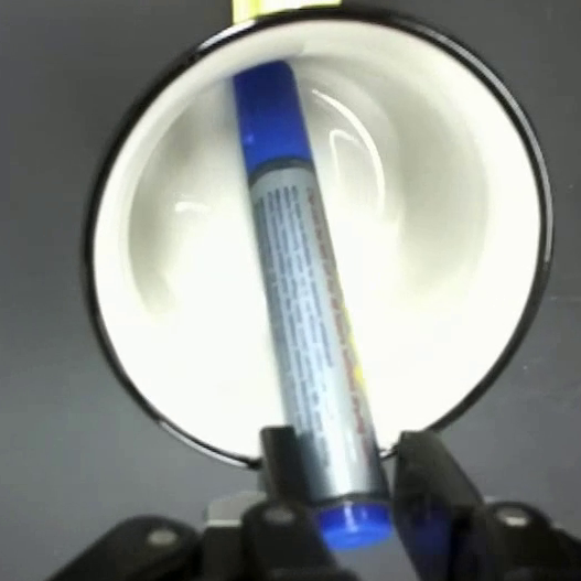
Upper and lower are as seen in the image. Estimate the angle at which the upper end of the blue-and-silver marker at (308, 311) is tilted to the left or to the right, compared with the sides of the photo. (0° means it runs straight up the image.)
to the left by 12 degrees

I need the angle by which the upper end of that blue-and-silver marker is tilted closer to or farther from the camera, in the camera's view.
farther from the camera by 25 degrees

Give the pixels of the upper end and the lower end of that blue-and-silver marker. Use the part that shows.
(255, 66) and (359, 545)

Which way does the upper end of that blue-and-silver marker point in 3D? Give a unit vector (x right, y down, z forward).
[-0.19, -0.89, 0.42]

